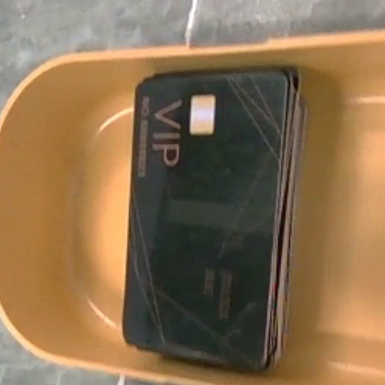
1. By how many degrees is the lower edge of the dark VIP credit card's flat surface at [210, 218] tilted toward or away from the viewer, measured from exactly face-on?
4 degrees toward the viewer.
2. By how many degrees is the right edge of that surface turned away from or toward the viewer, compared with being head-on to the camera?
30 degrees toward the viewer.
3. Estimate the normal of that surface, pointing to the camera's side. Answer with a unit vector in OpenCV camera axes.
[-0.52, -0.09, -0.85]
